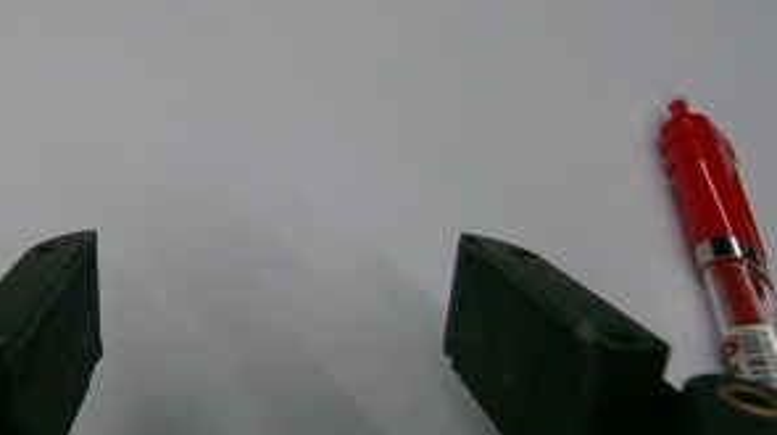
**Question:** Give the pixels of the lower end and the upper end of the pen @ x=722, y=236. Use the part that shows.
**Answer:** x=767, y=386 and x=682, y=97

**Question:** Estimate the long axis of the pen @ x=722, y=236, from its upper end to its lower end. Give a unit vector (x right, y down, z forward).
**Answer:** x=-0.08, y=0.80, z=-0.60

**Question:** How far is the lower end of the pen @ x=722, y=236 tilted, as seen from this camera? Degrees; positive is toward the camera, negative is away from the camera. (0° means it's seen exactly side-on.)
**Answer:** 35

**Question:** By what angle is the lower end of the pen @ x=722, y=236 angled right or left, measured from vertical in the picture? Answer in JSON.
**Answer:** {"direction": "right", "degrees": 16}

